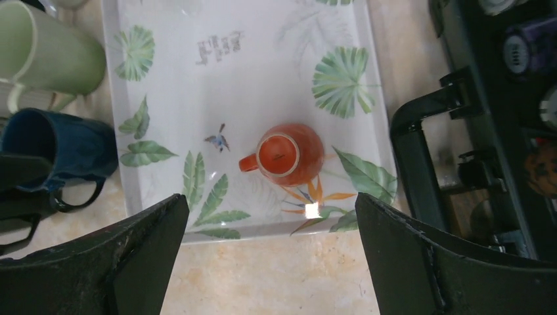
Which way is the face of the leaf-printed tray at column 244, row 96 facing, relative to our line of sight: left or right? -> Left
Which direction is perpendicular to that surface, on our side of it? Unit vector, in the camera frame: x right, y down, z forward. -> (-0.29, -0.01, -0.96)
